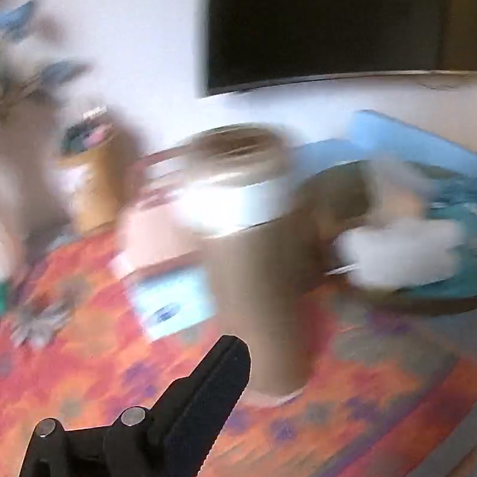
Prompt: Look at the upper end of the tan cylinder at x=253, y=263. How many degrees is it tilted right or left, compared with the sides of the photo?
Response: 12° left

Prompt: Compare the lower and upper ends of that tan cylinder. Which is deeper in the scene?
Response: Lower

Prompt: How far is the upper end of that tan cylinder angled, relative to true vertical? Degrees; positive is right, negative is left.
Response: -4

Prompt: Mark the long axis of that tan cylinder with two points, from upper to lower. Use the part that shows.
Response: x=232, y=126 and x=288, y=396

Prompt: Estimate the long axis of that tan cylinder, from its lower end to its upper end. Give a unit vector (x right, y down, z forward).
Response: [-0.17, -0.80, -0.57]

